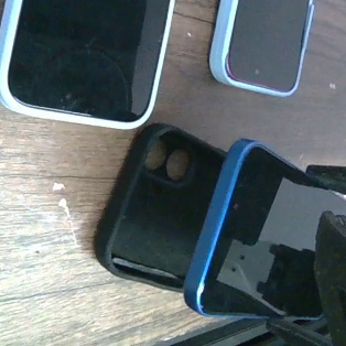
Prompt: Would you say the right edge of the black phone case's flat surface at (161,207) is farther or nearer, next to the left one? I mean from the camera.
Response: farther

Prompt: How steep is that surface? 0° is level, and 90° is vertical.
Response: 2 deg

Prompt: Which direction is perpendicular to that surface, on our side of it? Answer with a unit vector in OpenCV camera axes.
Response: (0.67, 0.21, -0.71)

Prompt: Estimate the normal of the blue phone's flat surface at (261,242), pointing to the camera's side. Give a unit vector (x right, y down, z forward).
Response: (0.74, 0.26, -0.62)

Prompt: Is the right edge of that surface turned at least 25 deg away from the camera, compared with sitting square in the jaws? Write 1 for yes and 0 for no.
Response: 1

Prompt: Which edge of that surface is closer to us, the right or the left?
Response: the left edge

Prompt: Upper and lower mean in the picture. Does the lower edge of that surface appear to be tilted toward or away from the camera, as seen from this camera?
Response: away from the camera

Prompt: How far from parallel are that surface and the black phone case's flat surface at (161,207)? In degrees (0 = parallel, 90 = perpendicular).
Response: 7 deg

